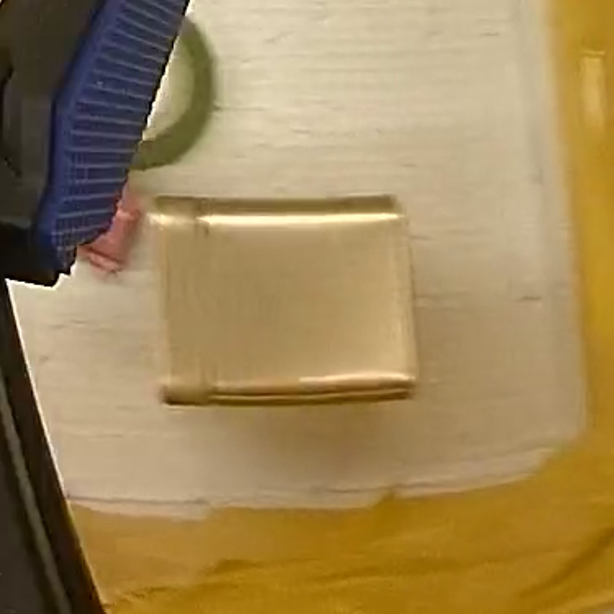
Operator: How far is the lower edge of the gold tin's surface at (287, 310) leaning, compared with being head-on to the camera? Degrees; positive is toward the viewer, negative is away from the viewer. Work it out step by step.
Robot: Normal (right, down, forward): [0.08, 0.03, -1.00]
Result: -2
